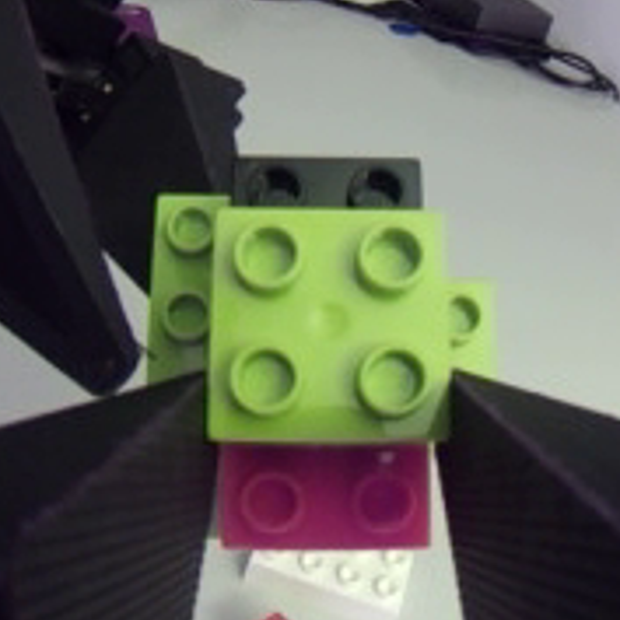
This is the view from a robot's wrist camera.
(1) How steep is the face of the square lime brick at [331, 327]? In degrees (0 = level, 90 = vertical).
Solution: 46°
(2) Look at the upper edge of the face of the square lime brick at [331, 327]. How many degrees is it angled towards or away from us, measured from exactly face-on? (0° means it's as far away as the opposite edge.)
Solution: 5° away
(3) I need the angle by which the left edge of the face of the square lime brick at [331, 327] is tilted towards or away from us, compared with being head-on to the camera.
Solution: 1° away
